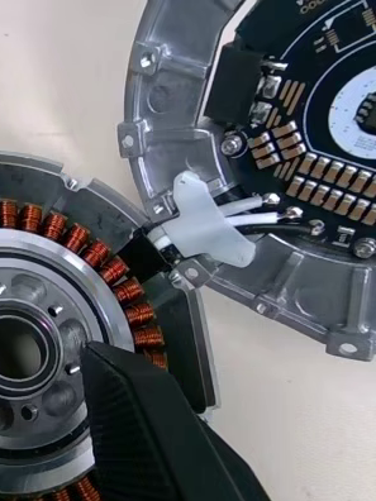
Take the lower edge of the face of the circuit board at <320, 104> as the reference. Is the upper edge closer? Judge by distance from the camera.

Yep.

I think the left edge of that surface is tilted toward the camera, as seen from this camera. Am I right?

Nope.

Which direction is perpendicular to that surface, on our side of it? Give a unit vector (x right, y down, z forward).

[-0.35, 0.38, -0.85]

